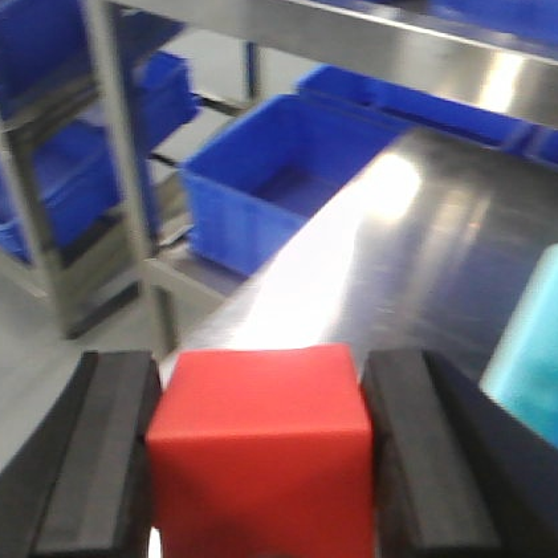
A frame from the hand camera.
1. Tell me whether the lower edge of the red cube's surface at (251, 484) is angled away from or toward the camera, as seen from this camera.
away
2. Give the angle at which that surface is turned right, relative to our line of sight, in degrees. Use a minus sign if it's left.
0
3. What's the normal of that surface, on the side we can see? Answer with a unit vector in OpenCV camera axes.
(0.04, 0.38, -0.92)
